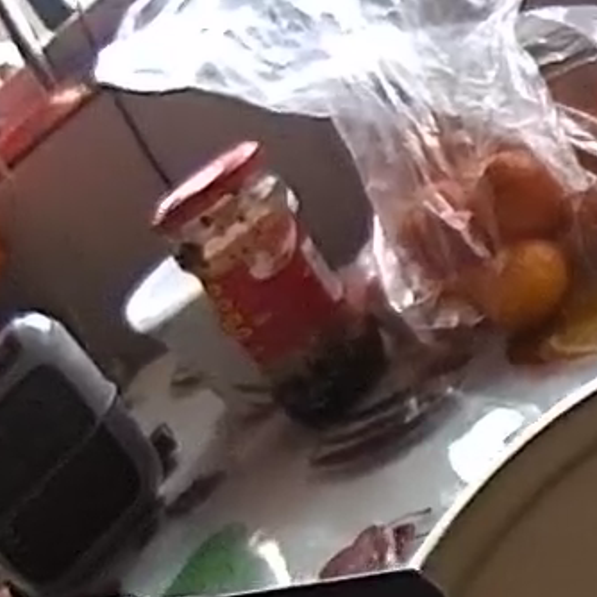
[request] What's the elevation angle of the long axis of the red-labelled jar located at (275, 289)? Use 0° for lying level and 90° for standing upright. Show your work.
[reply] Ends: upper (195, 171); lower (360, 404)
Axis, lower to upper (right, down, forward): (-0.58, -0.77, -0.27)
Up: (-0.60, -0.75, -0.27)
Result: 89°
